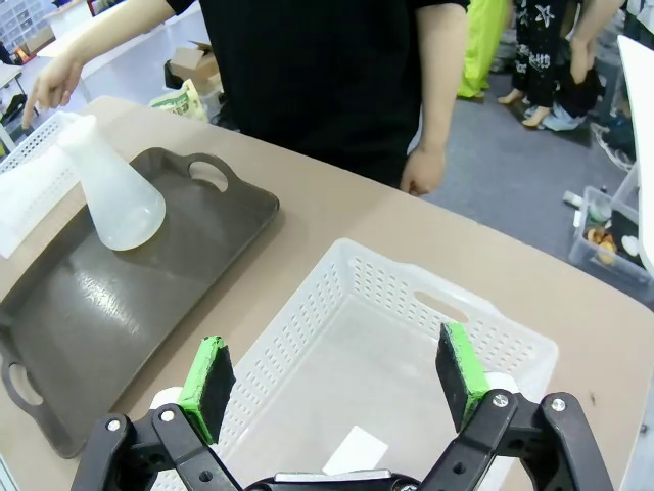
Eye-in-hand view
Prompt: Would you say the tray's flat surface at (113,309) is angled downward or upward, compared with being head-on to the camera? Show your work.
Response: Normal (right, down, forward): [-0.09, -0.58, -0.81]
Result: Upward.

